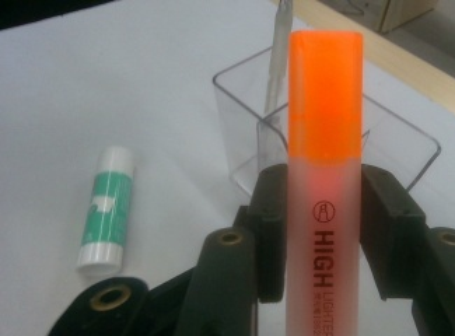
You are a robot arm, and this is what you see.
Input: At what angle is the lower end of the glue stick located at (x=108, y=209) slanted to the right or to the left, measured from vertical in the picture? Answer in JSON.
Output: {"direction": "left", "degrees": 8}
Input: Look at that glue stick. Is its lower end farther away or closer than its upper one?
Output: closer
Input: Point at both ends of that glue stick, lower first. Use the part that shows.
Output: (x=99, y=275) and (x=117, y=146)
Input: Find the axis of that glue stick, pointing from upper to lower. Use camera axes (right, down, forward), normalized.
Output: [0.09, 0.81, -0.58]
